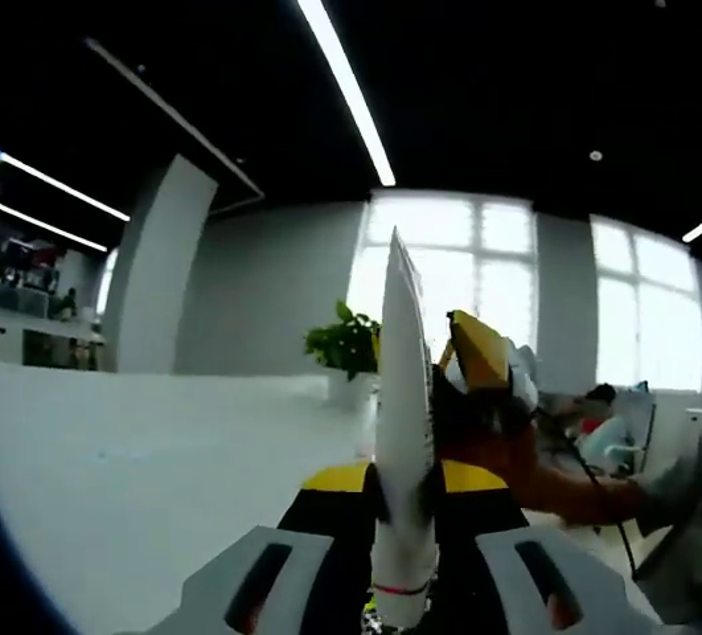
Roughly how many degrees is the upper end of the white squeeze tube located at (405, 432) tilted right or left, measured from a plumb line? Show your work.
Ends: upper (399, 230); lower (408, 627)
Axis, lower to upper (right, down, forward): x=0.03, y=-0.94, z=0.35
Up: x=0.14, y=-0.98, z=0.13
Result: 9° left
